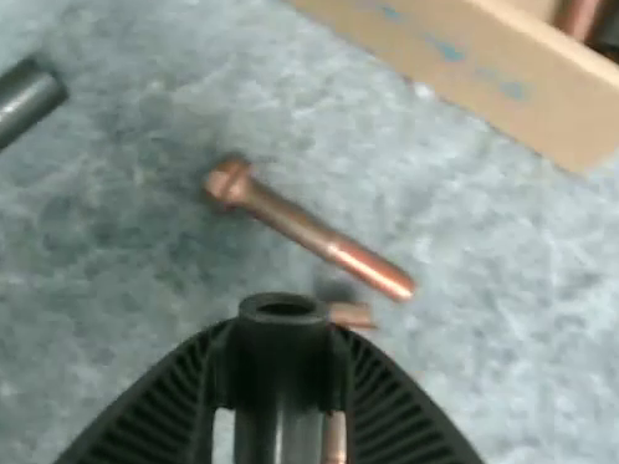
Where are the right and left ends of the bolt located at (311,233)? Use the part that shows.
(413,294) and (209,172)

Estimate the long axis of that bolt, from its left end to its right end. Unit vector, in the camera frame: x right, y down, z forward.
x=0.86, y=0.51, z=-0.03

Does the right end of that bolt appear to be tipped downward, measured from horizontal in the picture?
Yes

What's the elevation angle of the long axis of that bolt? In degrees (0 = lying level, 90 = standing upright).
3°

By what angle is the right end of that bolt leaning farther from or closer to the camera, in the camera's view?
1° closer

